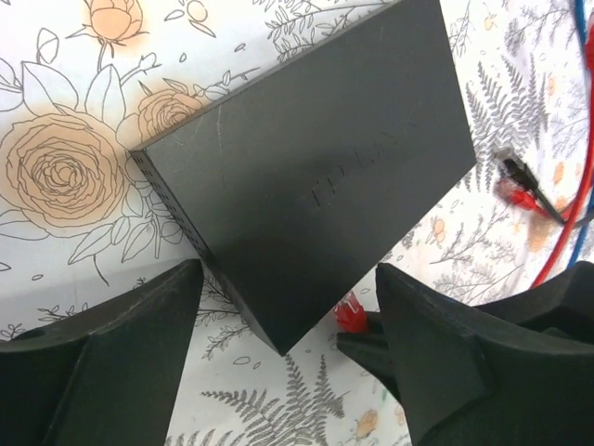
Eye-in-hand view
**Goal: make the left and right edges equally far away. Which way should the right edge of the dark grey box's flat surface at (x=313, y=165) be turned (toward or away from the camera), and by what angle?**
turn it 36° toward the camera

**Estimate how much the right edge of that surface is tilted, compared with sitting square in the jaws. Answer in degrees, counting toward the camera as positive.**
-33

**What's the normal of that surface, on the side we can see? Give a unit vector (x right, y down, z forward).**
x=0.56, y=0.13, z=-0.82

